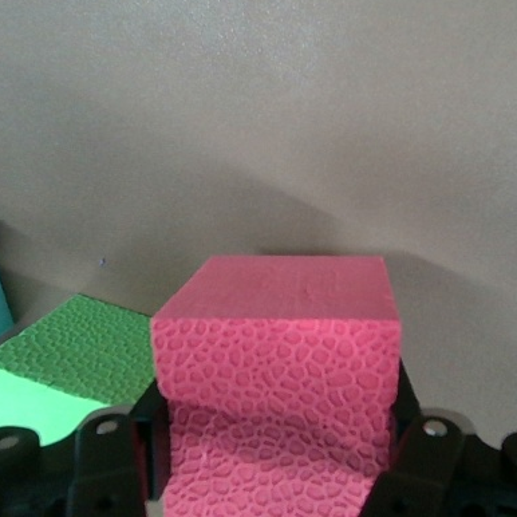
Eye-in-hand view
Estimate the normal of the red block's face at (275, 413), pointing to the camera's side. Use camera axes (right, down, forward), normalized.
x=-0.13, y=0.26, z=-0.96
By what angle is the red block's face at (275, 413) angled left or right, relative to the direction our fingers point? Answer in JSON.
{"direction": "left", "degrees": 1}
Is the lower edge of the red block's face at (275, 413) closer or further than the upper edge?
Further
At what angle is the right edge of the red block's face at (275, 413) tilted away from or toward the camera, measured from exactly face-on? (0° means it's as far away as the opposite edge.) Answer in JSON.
{"direction": "toward", "degrees": 6}
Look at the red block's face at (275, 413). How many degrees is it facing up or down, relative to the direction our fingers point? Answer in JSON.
{"direction": "down", "degrees": 4}
